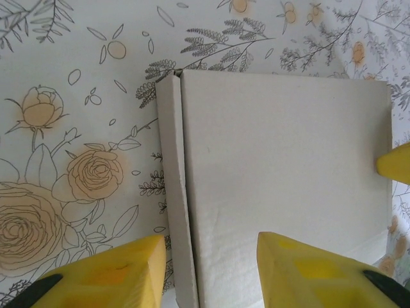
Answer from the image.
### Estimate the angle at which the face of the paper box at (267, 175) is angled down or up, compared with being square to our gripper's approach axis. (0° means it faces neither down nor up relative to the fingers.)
24 degrees up

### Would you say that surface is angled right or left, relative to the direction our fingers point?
right

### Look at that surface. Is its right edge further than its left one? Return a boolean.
true

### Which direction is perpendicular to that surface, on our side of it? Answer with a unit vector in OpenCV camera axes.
[0.50, 0.02, -0.87]

